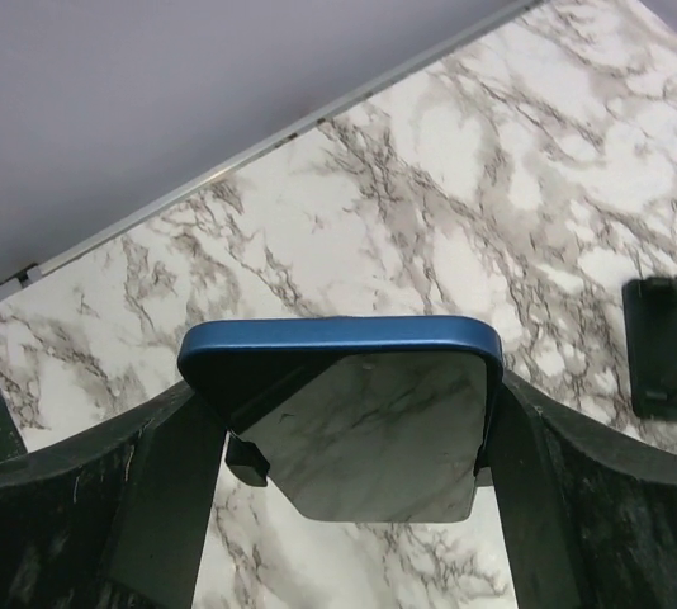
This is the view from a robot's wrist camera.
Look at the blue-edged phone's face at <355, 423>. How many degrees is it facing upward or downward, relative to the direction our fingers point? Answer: 5 degrees down
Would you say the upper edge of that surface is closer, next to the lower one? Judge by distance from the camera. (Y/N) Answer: Y
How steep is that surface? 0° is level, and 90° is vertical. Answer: 75 degrees
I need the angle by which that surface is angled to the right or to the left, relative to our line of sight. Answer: 5 degrees left
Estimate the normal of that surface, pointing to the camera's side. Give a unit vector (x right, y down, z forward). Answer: x=-0.06, y=0.81, z=-0.58
